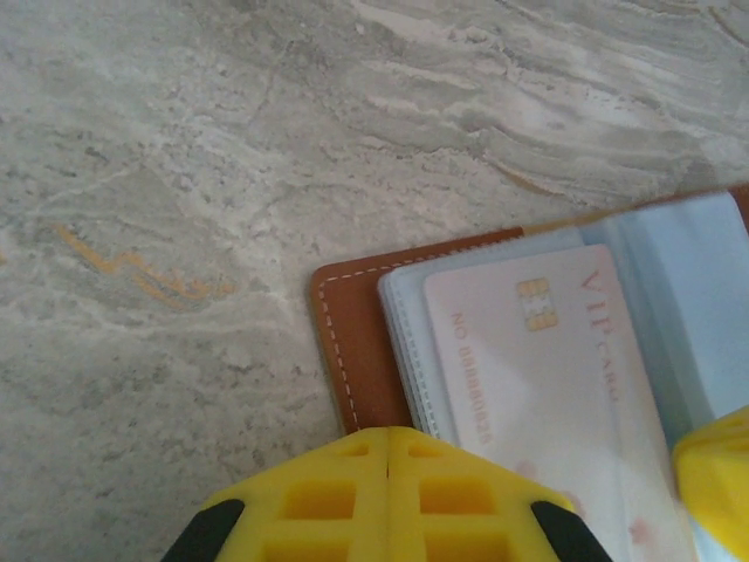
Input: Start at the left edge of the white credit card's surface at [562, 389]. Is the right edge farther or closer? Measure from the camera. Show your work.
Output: Normal (right, down, forward): x=0.33, y=-0.18, z=-0.93
Result: farther
